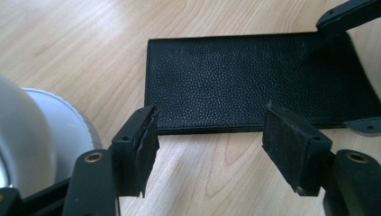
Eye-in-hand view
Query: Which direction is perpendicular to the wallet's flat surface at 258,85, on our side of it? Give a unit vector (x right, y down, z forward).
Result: (-0.01, -0.37, -0.93)
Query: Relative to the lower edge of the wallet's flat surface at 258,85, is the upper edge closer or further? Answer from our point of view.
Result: further
